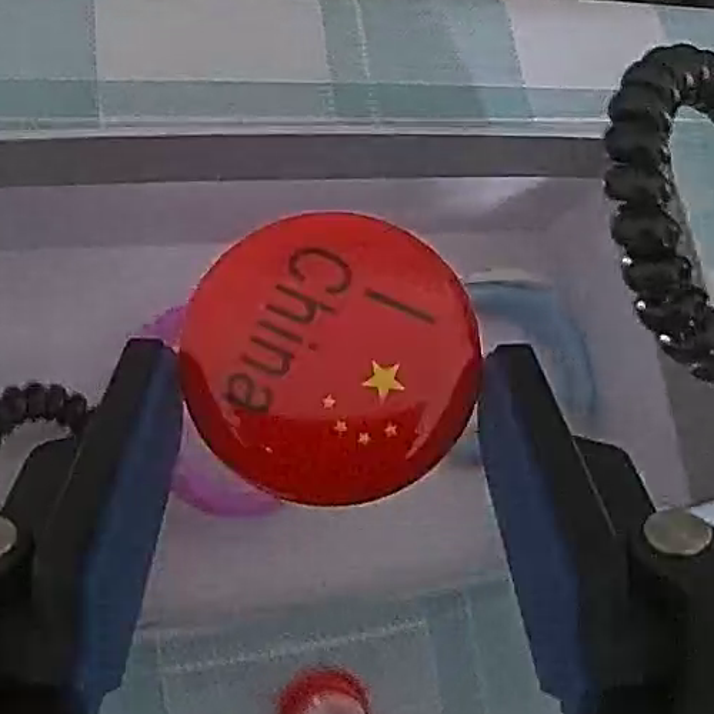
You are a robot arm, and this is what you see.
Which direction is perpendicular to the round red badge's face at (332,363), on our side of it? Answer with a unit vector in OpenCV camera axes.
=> [-0.02, -0.17, -0.99]
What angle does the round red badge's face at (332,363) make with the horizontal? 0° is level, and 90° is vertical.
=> 22 degrees
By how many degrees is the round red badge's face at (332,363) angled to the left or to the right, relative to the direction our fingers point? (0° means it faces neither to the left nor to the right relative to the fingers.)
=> Left by 5 degrees
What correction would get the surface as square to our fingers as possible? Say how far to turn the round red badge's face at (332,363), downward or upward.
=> Turn it down by 38 degrees
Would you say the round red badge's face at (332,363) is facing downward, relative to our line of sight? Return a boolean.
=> False
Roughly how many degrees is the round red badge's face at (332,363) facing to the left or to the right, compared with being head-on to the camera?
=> Left by 3 degrees
